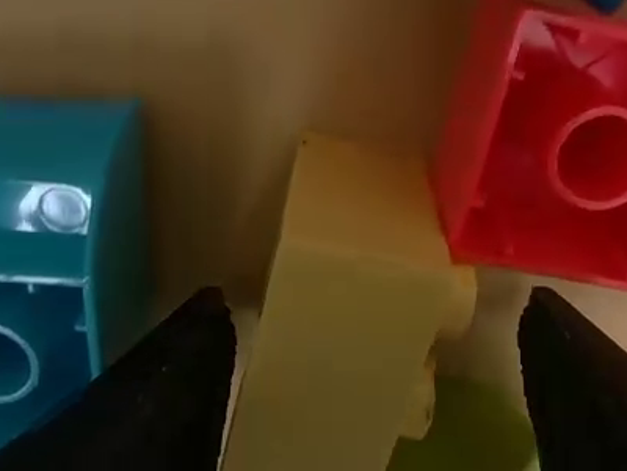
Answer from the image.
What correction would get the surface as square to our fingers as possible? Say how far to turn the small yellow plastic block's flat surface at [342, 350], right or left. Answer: Turn it 2 degrees left.
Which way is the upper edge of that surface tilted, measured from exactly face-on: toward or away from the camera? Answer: Toward the camera.
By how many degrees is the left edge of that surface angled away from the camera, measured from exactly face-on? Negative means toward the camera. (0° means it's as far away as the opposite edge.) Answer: 0
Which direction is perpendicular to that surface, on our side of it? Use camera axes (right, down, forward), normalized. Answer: [-0.05, 0.50, -0.87]
